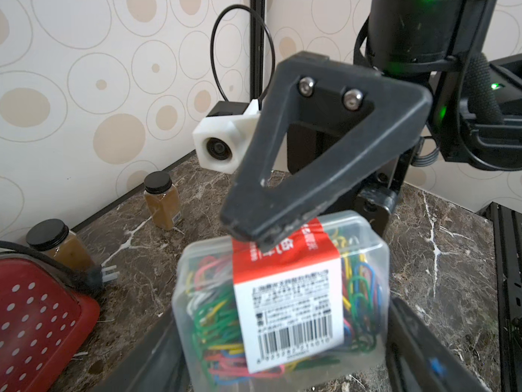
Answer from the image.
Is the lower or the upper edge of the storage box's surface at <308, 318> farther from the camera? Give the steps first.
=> Normal (right, down, forward): [0.13, 0.31, -0.94]
Result: lower
